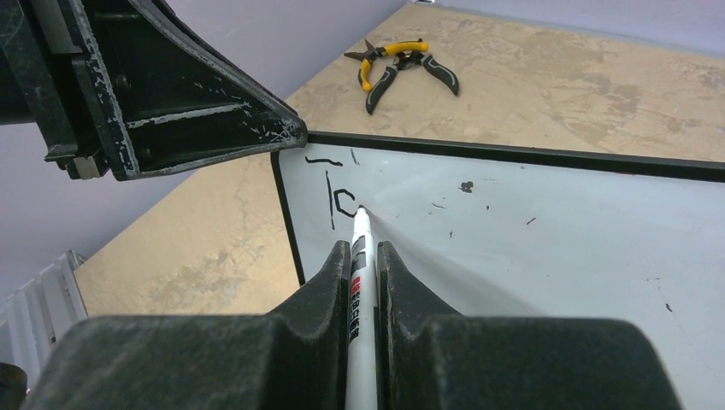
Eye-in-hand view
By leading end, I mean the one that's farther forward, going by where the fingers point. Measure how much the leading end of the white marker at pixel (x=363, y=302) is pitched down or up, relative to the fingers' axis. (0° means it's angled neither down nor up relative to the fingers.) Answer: down by 26 degrees
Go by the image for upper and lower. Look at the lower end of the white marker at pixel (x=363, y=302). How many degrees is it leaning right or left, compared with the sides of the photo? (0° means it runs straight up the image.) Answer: 0 degrees
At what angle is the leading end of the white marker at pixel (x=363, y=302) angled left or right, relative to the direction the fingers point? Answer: left by 1 degree
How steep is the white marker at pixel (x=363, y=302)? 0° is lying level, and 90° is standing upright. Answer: 32 degrees
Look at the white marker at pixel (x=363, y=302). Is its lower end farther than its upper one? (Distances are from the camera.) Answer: no
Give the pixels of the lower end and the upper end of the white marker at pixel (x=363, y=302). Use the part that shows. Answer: (x=362, y=409) and (x=363, y=206)
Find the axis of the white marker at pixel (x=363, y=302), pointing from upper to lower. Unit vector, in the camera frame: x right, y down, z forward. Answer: x=-0.01, y=0.33, z=-0.94
